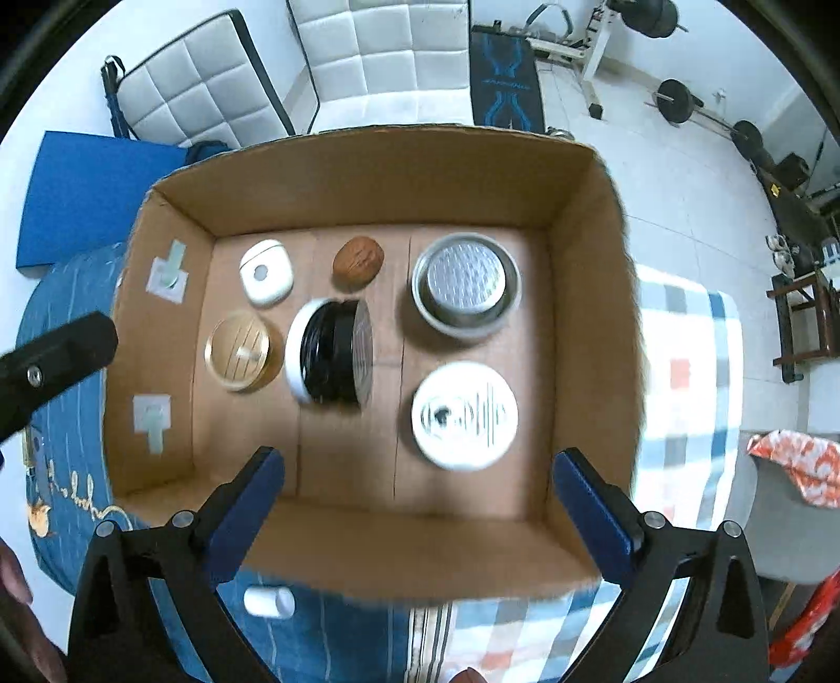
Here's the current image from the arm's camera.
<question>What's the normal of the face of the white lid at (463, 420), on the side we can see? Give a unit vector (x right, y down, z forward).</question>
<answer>x=-0.07, y=-0.17, z=-0.98</answer>
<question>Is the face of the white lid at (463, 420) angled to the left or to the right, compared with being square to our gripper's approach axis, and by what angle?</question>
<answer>to the left by 5 degrees</answer>
